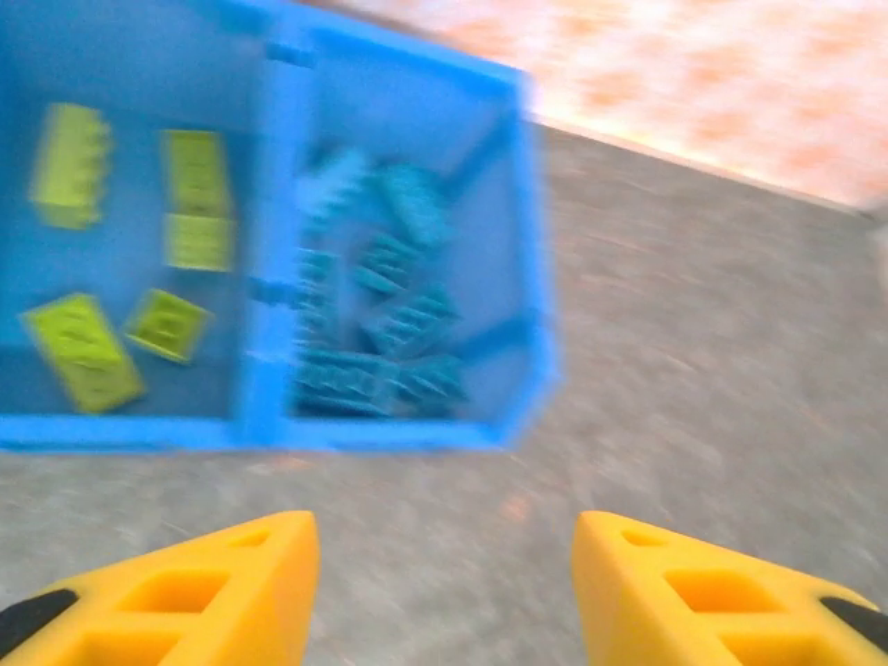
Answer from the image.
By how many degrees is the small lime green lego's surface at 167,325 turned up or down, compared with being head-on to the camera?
8 degrees up.
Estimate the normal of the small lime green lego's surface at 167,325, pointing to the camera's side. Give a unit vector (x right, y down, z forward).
[0.44, -0.13, -0.89]
